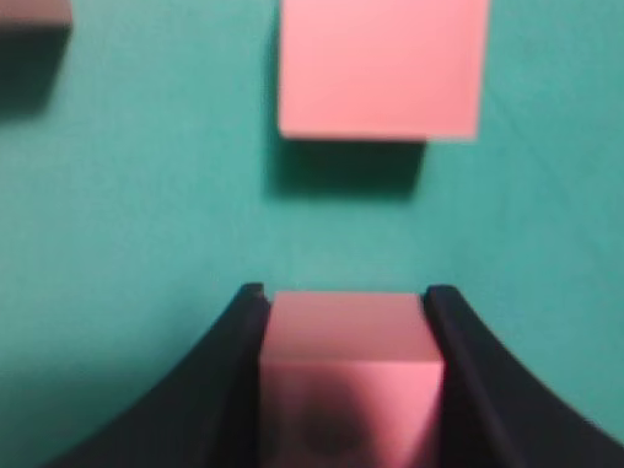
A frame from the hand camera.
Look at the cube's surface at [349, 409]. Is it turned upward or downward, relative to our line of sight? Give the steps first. Normal (right, down, forward): [-0.02, 0.27, -0.96]
Result: down
